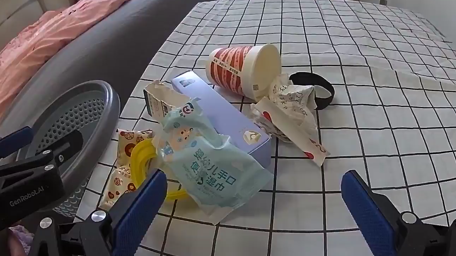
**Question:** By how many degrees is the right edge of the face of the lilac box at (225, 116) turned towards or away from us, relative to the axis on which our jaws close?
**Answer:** Towards us by 5°.

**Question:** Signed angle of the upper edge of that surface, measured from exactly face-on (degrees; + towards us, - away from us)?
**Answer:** -43

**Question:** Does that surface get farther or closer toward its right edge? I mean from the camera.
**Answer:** Closer.

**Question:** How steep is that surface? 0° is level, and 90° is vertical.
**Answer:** 0°.

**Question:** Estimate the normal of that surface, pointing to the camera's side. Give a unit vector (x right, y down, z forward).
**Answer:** (-0.17, -0.63, -0.76)

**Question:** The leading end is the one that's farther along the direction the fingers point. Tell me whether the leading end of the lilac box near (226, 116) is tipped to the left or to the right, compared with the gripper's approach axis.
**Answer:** To the left.

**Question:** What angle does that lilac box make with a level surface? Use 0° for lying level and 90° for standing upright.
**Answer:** 0°.

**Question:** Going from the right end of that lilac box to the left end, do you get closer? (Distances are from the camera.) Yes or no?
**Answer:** No.

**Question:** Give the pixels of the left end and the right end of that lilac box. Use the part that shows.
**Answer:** (180, 70) and (273, 161)

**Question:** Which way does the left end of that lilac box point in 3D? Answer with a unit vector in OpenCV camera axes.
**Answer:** (-0.57, -0.57, 0.59)

